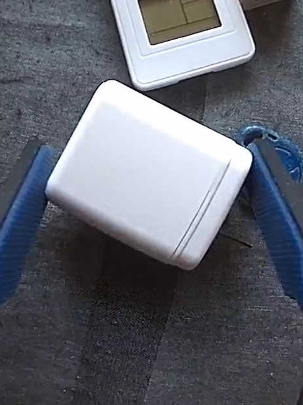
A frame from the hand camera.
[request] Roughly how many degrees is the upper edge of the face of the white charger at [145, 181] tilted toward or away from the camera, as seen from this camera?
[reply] toward by 2°
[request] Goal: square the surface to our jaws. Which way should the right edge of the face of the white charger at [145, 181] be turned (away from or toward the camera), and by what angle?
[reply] turn it away from the camera by 3°
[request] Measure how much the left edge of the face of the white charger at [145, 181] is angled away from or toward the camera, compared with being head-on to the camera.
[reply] away by 3°
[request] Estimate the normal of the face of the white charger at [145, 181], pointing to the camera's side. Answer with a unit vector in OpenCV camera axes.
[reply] x=-0.04, y=0.09, z=-1.00
